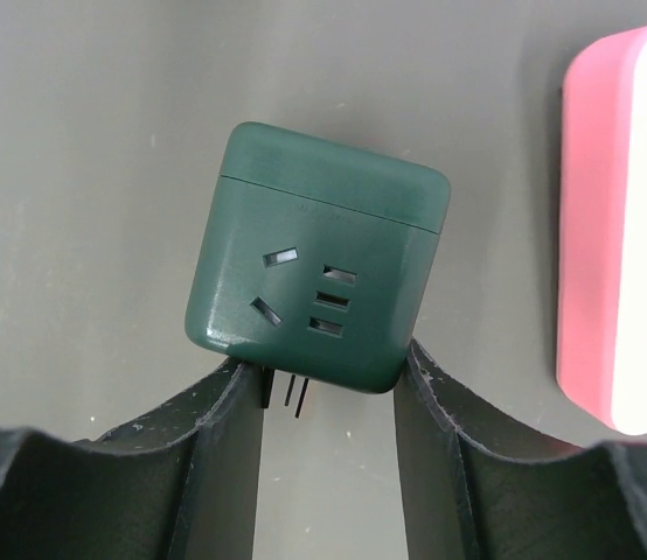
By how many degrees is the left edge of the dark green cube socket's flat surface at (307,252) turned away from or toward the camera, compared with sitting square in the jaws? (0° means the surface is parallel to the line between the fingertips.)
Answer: toward the camera by 1 deg
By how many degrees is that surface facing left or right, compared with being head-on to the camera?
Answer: left by 2 deg
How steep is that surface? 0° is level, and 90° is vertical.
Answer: 6 deg
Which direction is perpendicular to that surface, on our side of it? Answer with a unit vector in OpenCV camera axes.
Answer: (-0.01, 0.04, -1.00)
